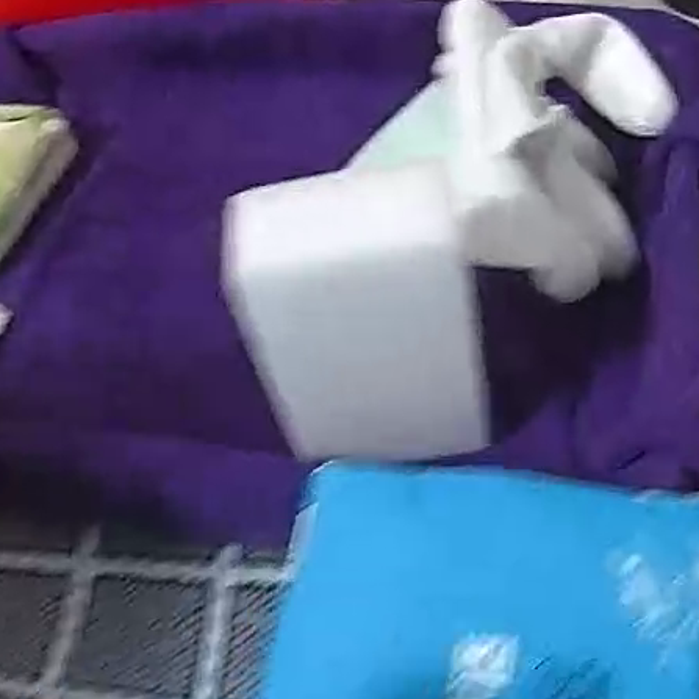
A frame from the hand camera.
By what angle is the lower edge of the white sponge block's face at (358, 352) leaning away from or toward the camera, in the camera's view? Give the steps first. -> Normal (right, down, forward): (-0.03, 0.75, -0.67)
Result: 48 deg away
